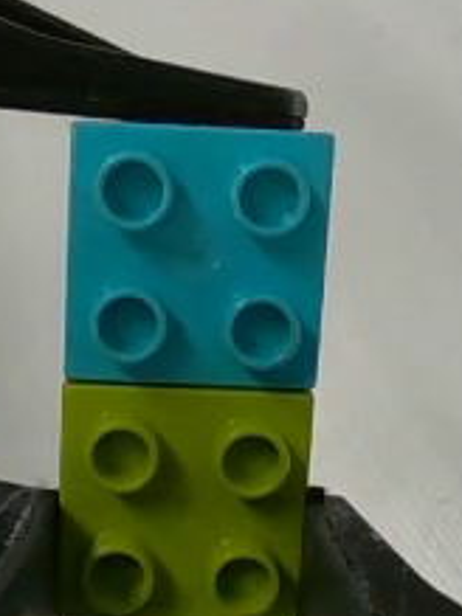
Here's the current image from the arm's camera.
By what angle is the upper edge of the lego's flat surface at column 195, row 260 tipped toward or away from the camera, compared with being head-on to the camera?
Toward by 6°
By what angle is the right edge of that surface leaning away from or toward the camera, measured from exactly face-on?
Away by 1°
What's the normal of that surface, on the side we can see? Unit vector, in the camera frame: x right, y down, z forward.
(0.05, 0.14, -0.99)
